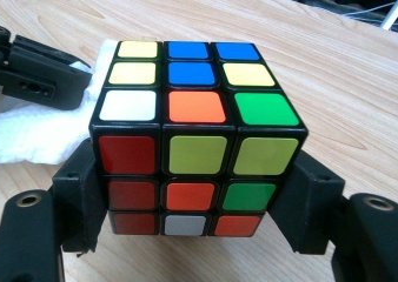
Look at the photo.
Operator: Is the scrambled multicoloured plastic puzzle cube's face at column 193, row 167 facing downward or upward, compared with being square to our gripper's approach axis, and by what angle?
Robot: 22 degrees downward
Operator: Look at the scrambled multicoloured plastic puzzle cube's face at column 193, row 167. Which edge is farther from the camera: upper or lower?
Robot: the lower edge
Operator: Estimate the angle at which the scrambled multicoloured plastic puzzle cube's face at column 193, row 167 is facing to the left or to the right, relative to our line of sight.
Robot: 8 degrees to the right
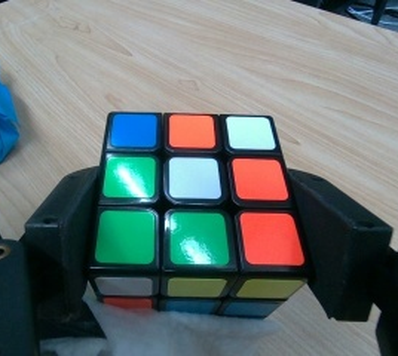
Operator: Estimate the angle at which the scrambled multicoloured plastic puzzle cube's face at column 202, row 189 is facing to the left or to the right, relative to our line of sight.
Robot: 8 degrees to the right
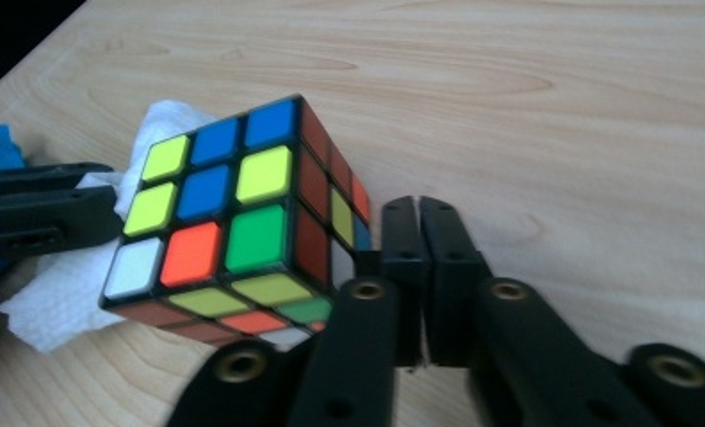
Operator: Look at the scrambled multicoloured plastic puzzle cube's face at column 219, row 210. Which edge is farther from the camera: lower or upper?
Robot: the upper edge
